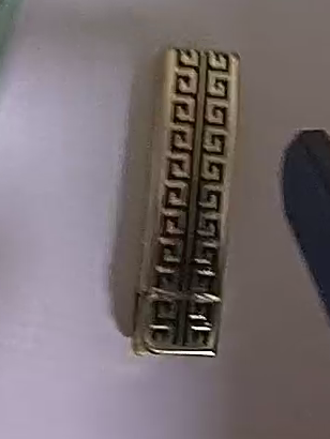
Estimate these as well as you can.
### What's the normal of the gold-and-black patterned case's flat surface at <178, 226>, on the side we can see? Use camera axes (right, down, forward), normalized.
[0.17, -0.01, -0.99]

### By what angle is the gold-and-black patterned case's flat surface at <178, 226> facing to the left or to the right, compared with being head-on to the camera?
11° to the right

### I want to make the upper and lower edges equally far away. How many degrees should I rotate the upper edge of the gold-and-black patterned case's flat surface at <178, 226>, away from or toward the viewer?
0°

